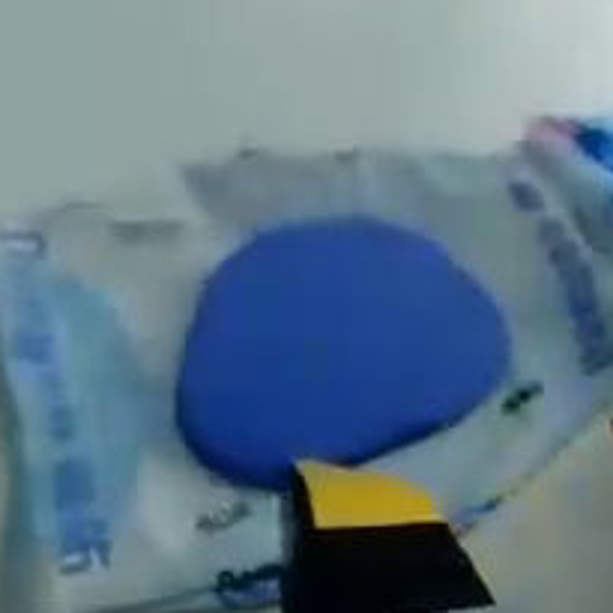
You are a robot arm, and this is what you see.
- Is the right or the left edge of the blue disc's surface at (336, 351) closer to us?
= the left edge
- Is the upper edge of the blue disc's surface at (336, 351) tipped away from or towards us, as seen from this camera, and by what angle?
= away from us by 23 degrees
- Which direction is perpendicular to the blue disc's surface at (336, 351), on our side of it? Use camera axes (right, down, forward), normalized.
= (0.35, -0.41, -0.84)
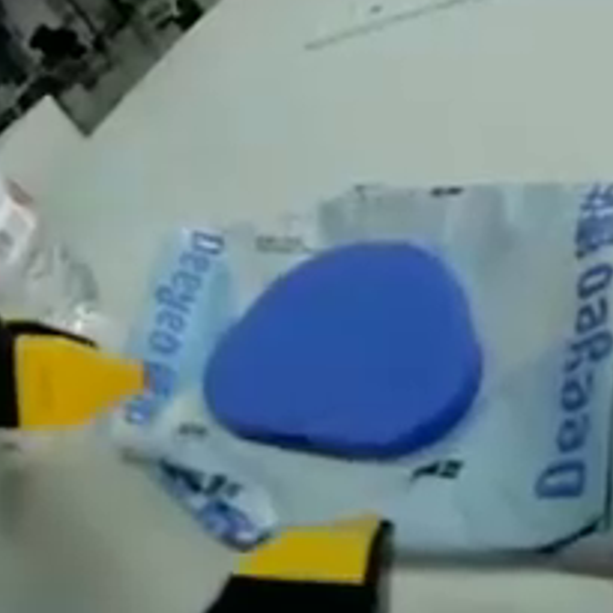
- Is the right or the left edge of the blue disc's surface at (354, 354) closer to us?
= the right edge
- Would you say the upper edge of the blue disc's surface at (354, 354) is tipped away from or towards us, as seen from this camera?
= away from us
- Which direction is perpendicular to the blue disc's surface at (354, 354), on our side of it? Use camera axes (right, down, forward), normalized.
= (-0.61, -0.56, -0.57)
